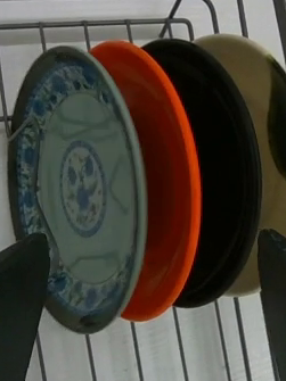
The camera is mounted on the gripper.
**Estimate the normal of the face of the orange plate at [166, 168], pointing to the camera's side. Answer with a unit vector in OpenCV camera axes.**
(-0.79, 0.10, -0.60)

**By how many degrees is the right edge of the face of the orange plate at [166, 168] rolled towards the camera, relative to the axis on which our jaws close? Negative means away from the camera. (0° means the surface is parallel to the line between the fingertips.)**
49

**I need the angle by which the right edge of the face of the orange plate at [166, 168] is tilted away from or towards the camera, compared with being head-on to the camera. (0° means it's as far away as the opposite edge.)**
49 degrees towards

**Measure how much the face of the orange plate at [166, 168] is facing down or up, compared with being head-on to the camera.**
6 degrees down

